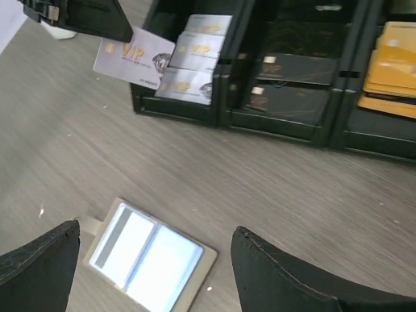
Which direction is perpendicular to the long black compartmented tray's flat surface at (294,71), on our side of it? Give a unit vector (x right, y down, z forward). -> [-0.22, -0.29, -0.93]
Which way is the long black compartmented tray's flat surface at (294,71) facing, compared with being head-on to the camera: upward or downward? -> Up
